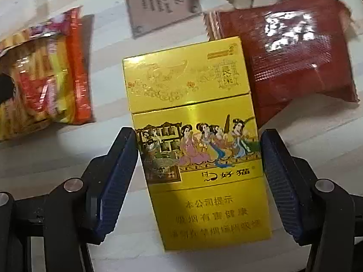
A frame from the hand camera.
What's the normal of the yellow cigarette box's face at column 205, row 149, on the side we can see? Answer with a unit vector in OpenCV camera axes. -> x=-0.13, y=0.10, z=-0.99
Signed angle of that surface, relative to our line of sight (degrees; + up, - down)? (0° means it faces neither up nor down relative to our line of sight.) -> -9
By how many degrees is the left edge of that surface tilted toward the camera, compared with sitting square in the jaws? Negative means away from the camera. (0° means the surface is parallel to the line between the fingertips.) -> -4
